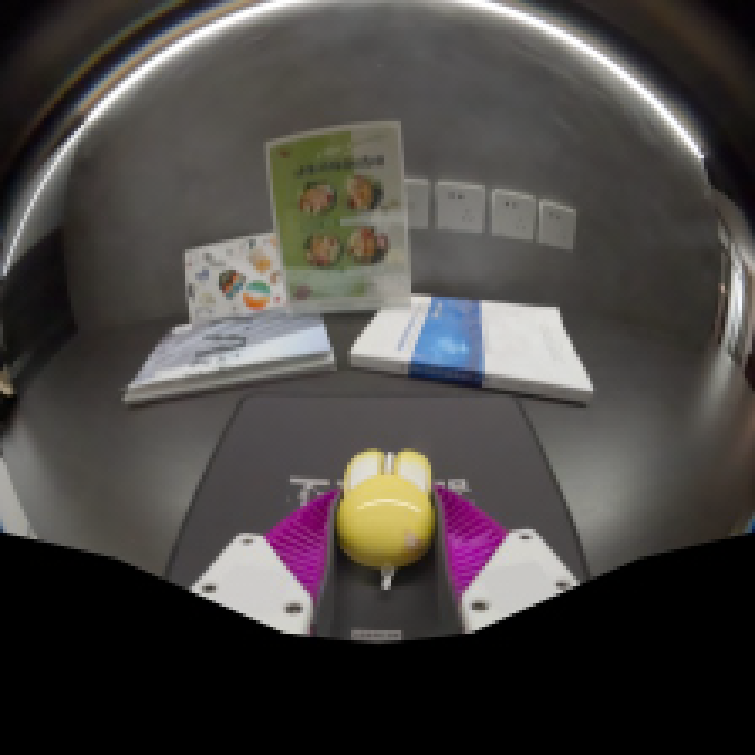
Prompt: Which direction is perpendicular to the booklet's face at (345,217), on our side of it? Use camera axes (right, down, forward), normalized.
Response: (-0.05, 0.56, -0.83)

